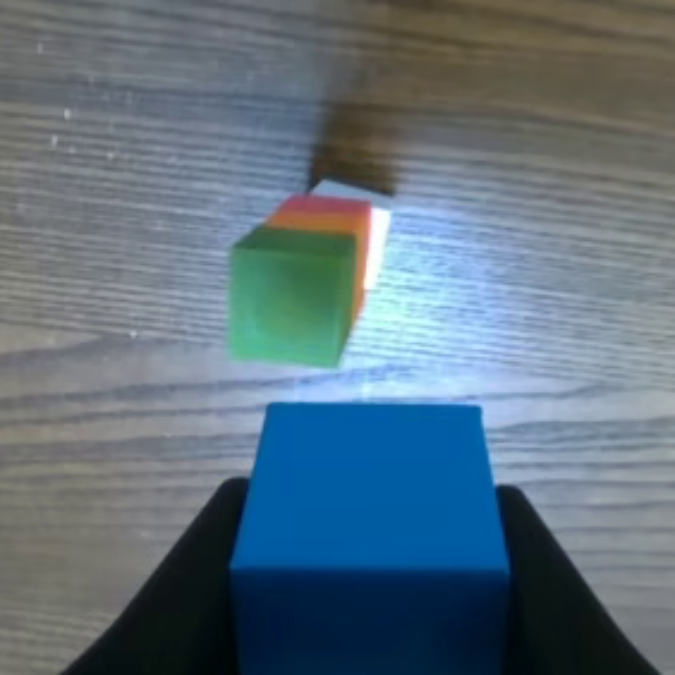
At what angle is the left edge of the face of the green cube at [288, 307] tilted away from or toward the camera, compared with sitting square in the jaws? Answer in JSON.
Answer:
{"direction": "away", "degrees": 3}
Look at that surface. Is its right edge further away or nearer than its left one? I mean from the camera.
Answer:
nearer
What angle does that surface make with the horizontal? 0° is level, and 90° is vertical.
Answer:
1°
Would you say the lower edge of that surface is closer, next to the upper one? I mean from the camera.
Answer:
no
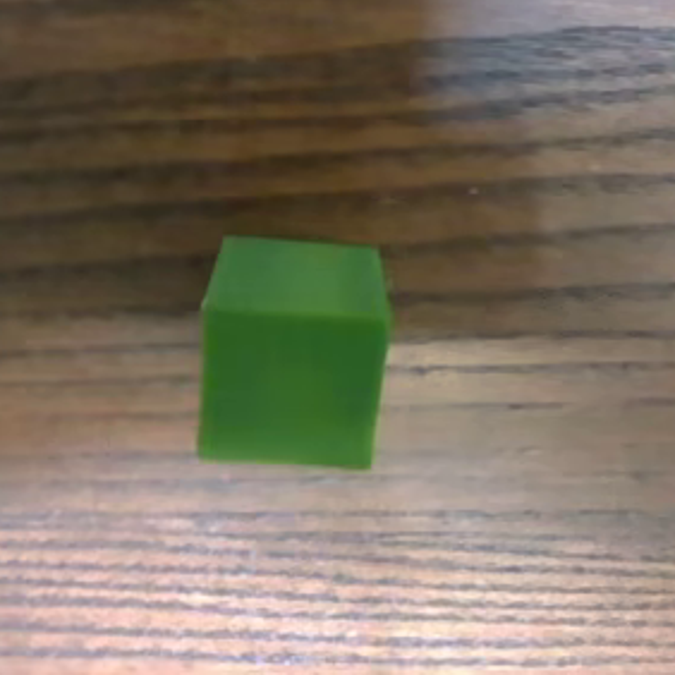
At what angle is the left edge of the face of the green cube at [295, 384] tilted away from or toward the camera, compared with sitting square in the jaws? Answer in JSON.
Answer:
{"direction": "toward", "degrees": 3}
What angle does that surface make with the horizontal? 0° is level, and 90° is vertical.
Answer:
4°
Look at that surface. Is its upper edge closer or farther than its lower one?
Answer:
closer
